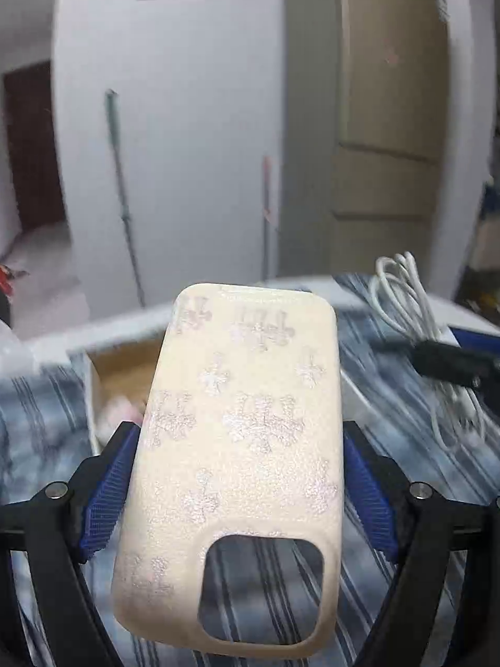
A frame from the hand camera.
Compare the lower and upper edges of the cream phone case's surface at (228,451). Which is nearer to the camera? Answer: the lower edge
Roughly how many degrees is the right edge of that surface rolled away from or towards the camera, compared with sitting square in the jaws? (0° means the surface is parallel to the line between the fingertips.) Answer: towards the camera by 2°
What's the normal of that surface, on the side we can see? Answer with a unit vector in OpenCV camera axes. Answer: x=0.02, y=-0.58, z=-0.81
